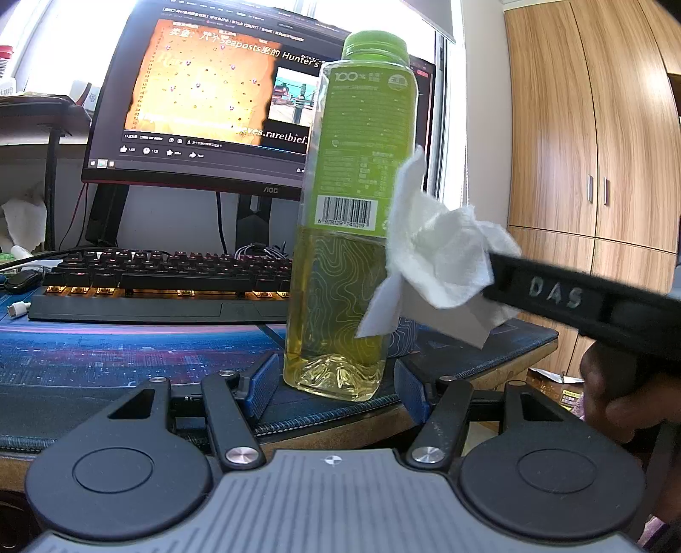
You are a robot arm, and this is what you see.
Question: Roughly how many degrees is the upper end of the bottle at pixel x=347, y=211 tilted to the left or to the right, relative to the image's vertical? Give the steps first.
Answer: Ends: upper x=379, y=31; lower x=314, y=395
Result: 10 degrees right

